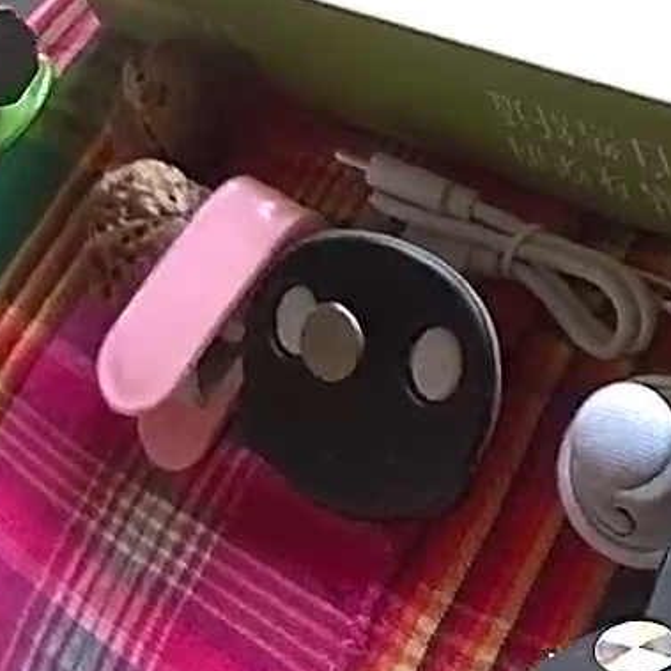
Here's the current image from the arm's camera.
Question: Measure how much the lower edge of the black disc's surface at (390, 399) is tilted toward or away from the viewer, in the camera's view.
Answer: 2° toward the viewer

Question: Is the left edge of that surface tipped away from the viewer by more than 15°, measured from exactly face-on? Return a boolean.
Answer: true

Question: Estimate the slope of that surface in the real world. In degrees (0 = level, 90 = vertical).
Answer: 27°

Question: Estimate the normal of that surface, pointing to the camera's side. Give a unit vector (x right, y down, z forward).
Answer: (-0.59, -0.09, -0.81)

